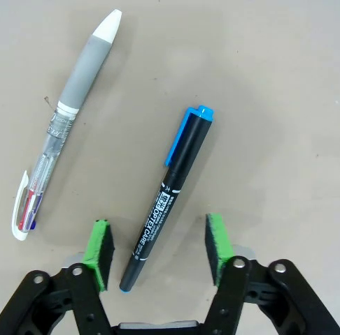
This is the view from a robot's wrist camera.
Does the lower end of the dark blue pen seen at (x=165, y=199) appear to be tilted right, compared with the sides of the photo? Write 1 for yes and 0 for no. 0
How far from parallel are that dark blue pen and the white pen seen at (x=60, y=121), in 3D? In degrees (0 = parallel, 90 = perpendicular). 10°
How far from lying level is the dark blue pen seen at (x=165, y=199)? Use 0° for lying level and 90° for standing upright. 0°
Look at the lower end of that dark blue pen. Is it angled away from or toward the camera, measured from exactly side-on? away
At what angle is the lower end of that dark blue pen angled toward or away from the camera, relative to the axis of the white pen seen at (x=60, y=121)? away by 3°
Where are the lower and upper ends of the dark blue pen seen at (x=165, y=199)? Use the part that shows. (x=124, y=291) and (x=204, y=106)
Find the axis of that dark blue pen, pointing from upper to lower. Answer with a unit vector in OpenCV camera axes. (-0.36, 0.88, 0.31)
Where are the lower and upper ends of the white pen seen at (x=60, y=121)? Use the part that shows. (x=18, y=239) and (x=119, y=10)
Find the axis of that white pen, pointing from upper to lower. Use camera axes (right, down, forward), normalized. (-0.52, 0.81, 0.27)
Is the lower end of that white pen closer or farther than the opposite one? farther
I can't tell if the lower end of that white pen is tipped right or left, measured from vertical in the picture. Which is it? left
